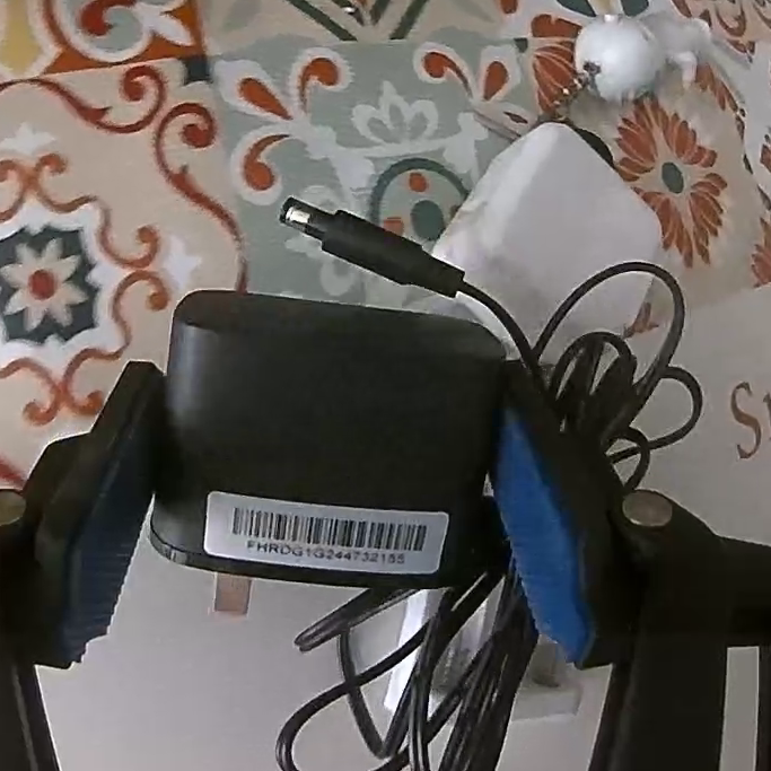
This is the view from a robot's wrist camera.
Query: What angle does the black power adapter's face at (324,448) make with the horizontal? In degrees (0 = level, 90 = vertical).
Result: 20°
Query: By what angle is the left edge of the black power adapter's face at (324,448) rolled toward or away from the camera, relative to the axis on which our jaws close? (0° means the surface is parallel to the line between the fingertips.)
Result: away by 4°
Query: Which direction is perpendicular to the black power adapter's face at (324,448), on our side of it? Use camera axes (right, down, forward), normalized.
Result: x=0.03, y=-0.04, z=-1.00
